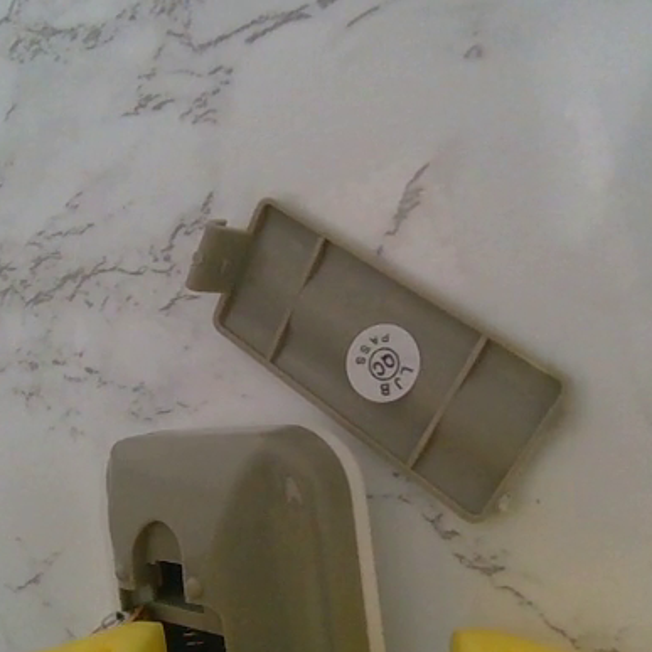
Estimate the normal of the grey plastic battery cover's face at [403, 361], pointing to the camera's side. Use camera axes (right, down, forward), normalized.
x=-0.53, y=0.02, z=-0.85
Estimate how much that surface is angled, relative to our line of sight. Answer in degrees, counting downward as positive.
4
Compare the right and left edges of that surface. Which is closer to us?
right
